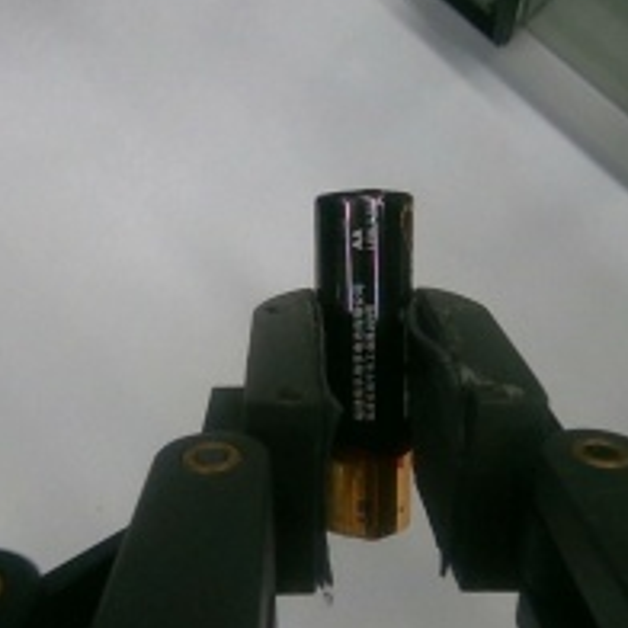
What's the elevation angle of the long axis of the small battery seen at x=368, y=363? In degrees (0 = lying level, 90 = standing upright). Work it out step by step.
Ends: upper x=359, y=191; lower x=377, y=536
Axis, lower to upper (right, down, forward): x=-0.07, y=-0.98, z=-0.19
Up: x=-0.16, y=-0.19, z=-0.97
Result: 22°
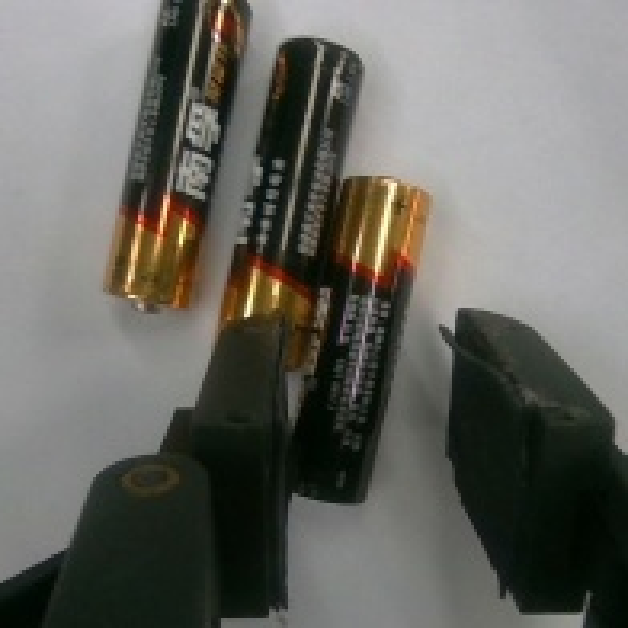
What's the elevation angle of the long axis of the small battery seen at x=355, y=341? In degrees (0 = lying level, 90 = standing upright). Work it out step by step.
Ends: upper x=387, y=177; lower x=325, y=500
Axis, lower to upper (right, down, forward): x=0.18, y=-0.98, z=0.02
Up: x=-0.06, y=-0.05, z=-1.00
Result: 1°
